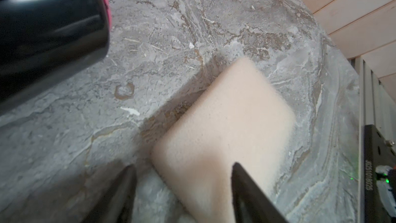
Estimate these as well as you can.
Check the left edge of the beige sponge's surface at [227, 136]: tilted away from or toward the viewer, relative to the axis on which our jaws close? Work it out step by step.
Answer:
Normal (right, down, forward): (0.51, -0.23, -0.83)
Line between the fingertips: (1.00, -0.01, 0.08)
Result: Toward
